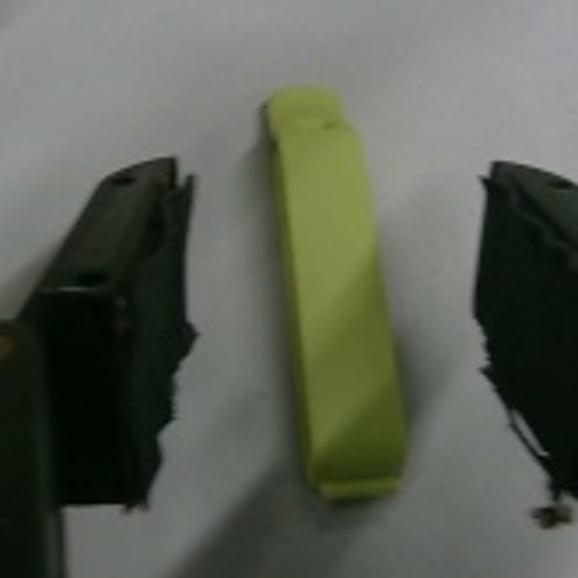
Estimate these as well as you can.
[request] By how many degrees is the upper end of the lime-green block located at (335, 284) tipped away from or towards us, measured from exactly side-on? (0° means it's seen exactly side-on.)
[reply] Away by 19 degrees
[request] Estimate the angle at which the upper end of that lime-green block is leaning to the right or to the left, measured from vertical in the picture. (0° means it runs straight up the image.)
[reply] Left by 8 degrees
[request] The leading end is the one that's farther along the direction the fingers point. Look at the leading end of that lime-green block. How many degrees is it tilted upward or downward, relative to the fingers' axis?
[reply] Up by 48 degrees
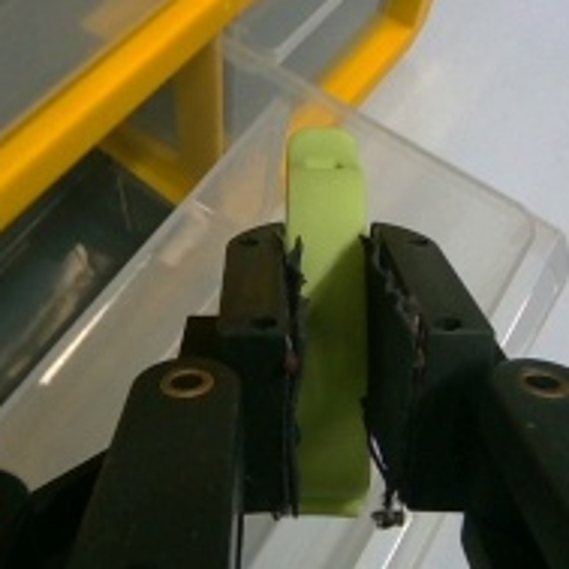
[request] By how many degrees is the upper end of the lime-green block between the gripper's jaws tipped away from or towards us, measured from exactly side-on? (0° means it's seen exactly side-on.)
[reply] Away by 11 degrees
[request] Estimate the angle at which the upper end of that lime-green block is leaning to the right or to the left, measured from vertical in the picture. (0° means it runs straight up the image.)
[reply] Left by 2 degrees
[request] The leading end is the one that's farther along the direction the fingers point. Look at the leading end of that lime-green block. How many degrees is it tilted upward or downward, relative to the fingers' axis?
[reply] Up by 57 degrees
